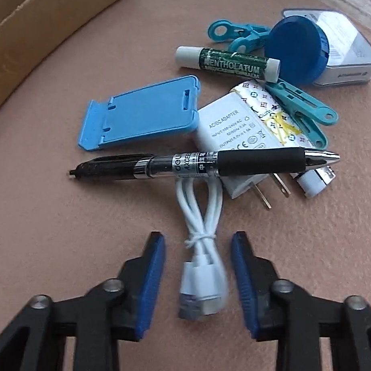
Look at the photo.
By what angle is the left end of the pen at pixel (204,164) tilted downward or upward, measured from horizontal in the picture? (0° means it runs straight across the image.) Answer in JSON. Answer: {"direction": "down", "degrees": 2}
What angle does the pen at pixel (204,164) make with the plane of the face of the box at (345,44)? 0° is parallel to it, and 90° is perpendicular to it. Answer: 14 degrees
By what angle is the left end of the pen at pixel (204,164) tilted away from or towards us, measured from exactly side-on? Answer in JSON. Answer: {"direction": "away", "degrees": 21}
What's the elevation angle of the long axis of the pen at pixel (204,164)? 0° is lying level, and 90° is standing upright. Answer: 14 degrees
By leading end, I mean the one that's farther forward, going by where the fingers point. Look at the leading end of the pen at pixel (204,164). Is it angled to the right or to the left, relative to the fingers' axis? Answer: Left
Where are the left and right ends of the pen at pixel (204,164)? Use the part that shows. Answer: (68,171) and (339,159)
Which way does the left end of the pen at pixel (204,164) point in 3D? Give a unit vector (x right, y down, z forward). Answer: [-0.94, 0.02, 0.34]
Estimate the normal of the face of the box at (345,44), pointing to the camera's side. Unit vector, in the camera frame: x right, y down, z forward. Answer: [-0.09, -0.28, -0.96]
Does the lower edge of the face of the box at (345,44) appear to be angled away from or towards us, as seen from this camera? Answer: Towards
